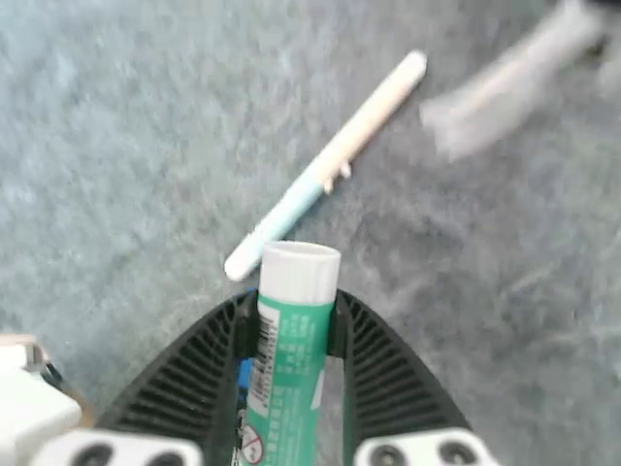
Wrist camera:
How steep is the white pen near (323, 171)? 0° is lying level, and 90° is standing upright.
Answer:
3 degrees
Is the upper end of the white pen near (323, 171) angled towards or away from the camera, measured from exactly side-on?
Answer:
Away from the camera
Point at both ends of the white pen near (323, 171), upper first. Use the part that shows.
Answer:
(426, 55) and (228, 277)
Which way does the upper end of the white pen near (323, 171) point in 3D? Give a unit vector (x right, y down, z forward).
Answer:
(0.65, -0.75, 0.14)
